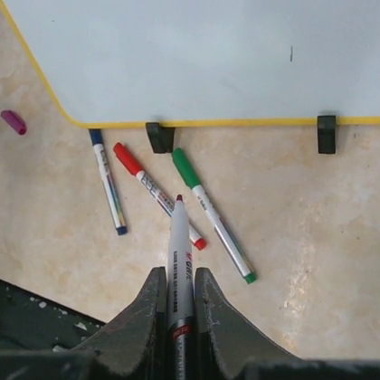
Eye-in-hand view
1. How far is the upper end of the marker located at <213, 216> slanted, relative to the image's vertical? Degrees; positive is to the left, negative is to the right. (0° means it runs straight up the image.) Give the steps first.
Ends: upper <174, 150>; lower <252, 282>
Result: 31
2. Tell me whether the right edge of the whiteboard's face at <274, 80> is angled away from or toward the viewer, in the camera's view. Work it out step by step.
Normal (right, down, forward): x=-0.39, y=0.67, z=-0.63
Result: toward
